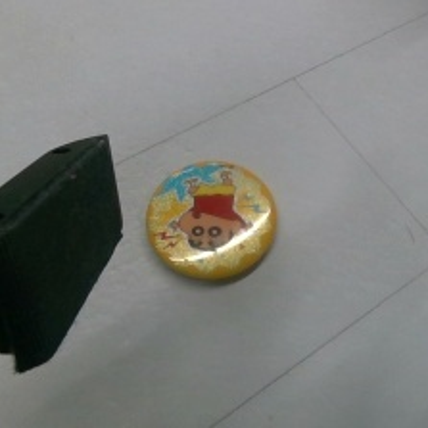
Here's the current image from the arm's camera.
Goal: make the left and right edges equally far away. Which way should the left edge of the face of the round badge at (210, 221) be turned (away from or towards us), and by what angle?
turn it towards us by 4 deg

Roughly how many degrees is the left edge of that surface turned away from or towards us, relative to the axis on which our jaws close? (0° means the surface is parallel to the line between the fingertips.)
towards us by 4 deg

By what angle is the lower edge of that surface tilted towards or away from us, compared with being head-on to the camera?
towards us by 24 deg

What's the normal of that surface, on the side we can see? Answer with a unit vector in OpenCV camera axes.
(-0.06, -0.42, -0.91)

